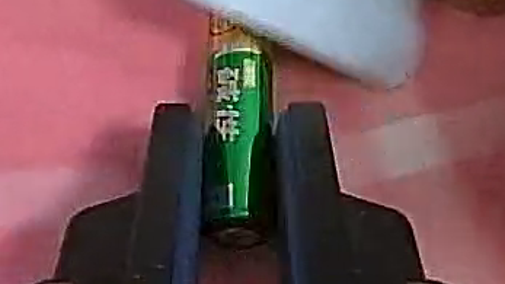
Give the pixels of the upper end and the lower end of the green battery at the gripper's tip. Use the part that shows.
[240, 19] and [236, 243]
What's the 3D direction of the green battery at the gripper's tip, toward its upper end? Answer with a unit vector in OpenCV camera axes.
[0.00, -0.85, 0.53]
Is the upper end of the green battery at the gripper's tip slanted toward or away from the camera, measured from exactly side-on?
away
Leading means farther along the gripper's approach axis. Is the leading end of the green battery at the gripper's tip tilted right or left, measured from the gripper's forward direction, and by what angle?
2° right
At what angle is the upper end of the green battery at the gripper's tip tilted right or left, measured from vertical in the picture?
1° right
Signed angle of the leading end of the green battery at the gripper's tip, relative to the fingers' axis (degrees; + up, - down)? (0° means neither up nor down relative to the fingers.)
27
